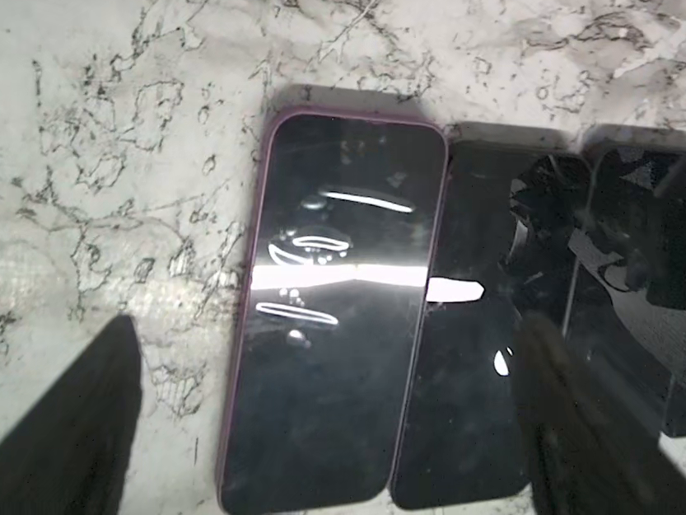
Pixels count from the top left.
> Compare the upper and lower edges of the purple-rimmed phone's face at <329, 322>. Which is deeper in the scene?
the lower edge
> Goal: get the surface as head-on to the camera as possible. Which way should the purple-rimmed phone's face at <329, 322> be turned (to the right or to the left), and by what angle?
turn it to the left by 22 deg
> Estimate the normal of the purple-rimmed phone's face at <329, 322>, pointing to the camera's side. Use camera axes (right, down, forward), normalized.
(0.34, 0.45, -0.82)
